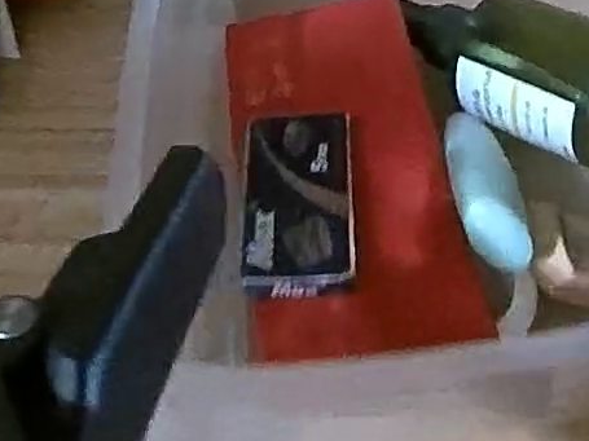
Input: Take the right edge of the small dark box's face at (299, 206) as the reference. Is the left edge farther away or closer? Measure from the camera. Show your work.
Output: Normal (right, down, forward): (-0.19, -0.44, -0.88)
Result: Farther away
